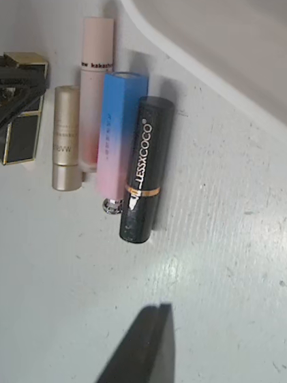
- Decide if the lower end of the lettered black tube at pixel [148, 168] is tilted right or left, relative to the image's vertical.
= Left.
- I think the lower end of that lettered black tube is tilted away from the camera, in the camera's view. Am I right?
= Yes.
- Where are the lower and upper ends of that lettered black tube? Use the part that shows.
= [133, 243] and [161, 97]
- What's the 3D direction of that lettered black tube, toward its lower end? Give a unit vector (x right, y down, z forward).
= [-0.18, 0.92, 0.34]
